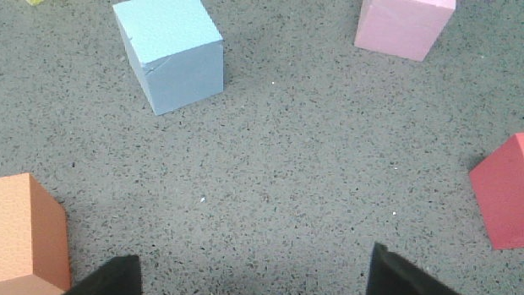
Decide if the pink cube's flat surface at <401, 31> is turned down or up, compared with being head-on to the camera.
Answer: Down
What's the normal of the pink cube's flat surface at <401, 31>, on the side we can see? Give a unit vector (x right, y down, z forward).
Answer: (-0.25, 0.83, -0.49)
